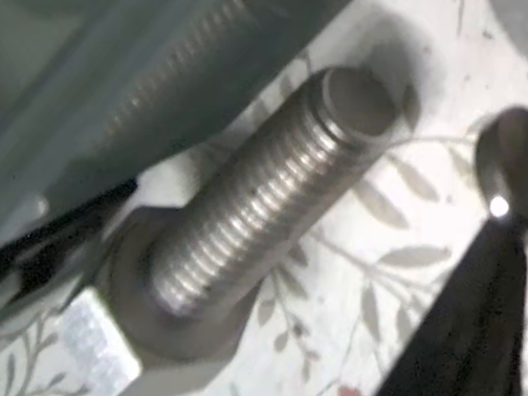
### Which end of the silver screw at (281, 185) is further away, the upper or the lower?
lower

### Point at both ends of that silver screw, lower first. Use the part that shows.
(165, 311) and (376, 80)

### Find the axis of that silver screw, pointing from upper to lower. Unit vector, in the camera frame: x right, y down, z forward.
(-0.53, 0.58, 0.62)

